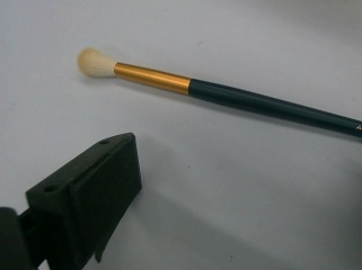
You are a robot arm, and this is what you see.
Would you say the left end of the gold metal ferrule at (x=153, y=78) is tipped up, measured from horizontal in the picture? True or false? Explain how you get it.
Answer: Ends: left (x=114, y=68); right (x=189, y=87)
Result: true
